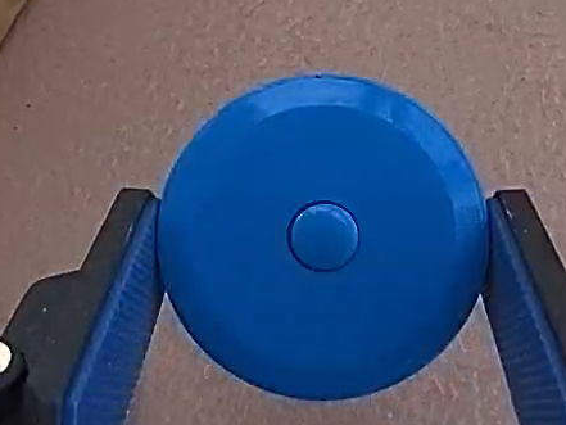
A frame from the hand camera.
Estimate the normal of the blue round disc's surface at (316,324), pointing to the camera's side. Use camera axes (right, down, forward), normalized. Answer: [-0.08, 0.08, -0.99]
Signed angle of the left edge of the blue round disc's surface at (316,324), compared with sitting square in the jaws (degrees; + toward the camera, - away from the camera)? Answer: -2
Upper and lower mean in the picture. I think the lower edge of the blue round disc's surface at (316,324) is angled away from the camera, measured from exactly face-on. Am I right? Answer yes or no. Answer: yes
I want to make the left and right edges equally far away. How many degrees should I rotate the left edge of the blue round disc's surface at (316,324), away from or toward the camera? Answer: turn it toward the camera by 2 degrees
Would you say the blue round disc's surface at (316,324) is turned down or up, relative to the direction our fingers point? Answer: up
